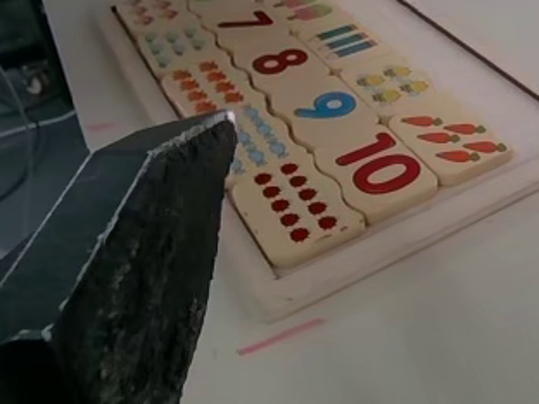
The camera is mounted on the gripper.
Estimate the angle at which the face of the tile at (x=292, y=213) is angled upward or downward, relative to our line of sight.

upward by 45°

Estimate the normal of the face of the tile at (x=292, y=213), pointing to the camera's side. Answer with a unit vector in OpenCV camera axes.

x=-0.16, y=-0.71, z=-0.68

